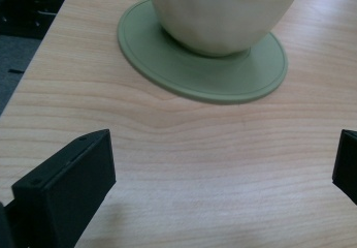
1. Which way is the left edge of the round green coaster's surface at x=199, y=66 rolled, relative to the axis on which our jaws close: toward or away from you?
Toward
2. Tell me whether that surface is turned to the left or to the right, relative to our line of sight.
Right
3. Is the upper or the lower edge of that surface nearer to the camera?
Lower
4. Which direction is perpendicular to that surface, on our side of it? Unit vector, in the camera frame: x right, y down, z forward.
[0.12, -0.57, -0.81]
